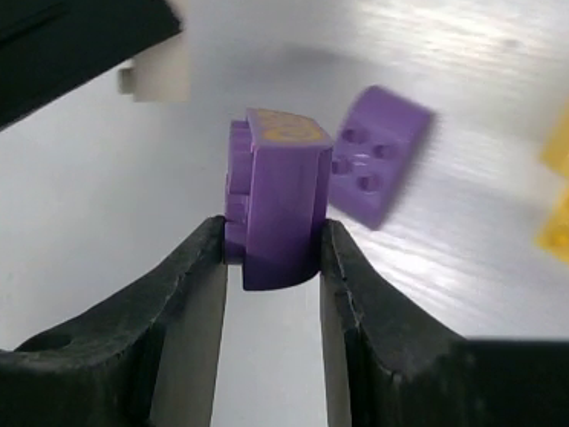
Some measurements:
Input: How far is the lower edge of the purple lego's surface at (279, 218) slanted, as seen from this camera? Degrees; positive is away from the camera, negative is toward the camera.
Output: 23
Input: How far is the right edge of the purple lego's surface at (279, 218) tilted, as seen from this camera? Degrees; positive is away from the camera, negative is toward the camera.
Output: 5
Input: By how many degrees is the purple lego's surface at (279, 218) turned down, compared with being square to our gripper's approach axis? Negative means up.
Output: -32
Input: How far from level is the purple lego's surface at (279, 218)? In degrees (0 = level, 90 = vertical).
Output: 36°
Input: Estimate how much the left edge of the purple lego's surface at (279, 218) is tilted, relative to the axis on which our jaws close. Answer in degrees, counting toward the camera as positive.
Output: 6
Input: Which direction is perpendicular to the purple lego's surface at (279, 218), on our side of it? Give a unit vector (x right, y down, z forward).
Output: (0.08, 0.39, -0.92)
